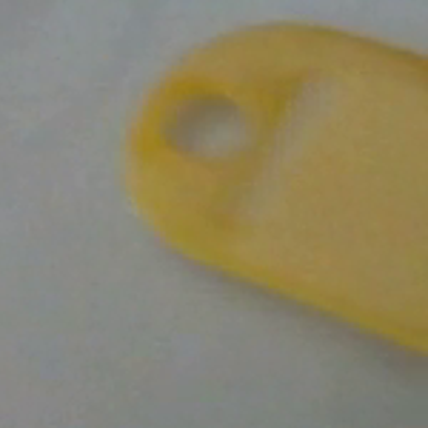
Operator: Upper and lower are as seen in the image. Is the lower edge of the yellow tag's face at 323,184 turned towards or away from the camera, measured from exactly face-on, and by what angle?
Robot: towards by 9°
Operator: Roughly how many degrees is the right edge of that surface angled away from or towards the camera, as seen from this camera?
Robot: towards by 5°
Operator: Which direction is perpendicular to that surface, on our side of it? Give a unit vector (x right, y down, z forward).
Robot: [-0.15, -0.14, -0.98]
